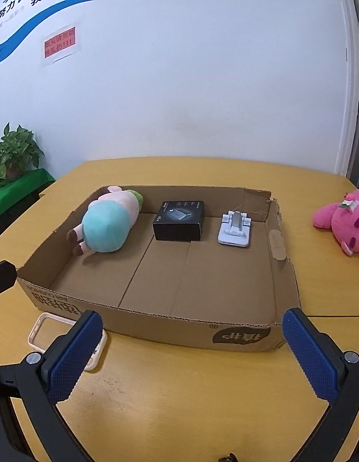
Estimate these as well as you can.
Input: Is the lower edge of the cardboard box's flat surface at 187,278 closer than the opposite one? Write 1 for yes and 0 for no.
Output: 1
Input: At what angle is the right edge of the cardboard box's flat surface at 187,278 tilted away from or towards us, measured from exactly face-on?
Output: 3 degrees towards us
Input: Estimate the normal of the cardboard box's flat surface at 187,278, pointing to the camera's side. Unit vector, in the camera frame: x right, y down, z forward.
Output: [-0.06, -0.80, -0.60]
